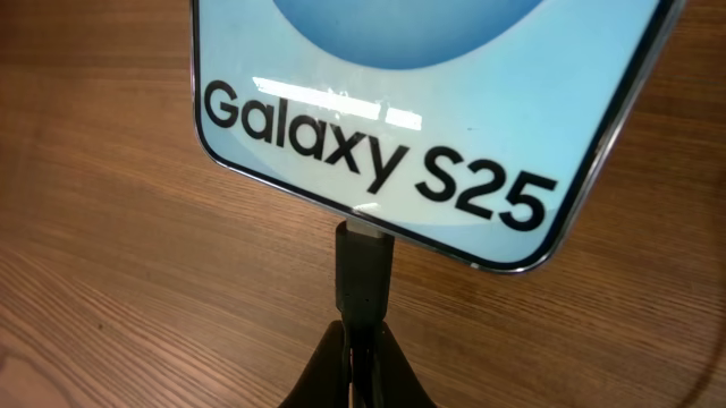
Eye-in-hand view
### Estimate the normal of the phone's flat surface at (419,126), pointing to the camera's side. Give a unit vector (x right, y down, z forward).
(-0.40, 0.27, -0.87)

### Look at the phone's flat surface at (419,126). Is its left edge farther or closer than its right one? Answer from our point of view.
farther

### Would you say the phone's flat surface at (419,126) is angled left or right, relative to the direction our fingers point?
left

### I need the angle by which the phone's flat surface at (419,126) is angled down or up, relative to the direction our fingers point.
up by 7°

